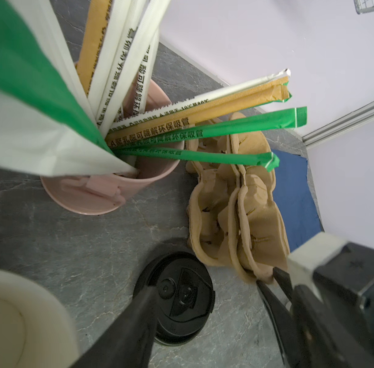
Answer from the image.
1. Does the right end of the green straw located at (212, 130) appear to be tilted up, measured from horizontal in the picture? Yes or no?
Yes.
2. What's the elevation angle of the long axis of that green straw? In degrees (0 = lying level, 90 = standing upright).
59°.
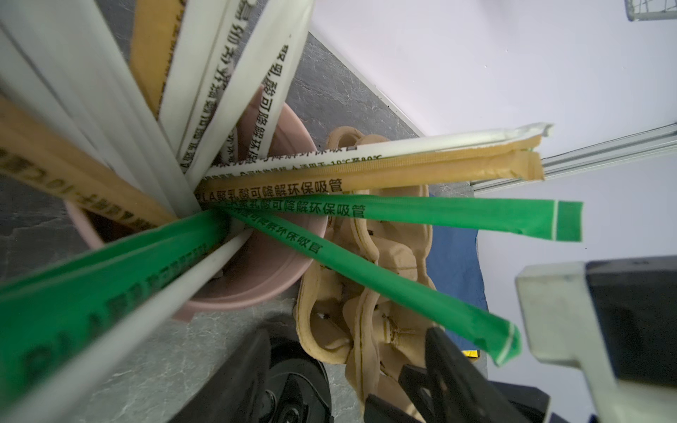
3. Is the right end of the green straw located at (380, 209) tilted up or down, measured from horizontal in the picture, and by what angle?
3° down.
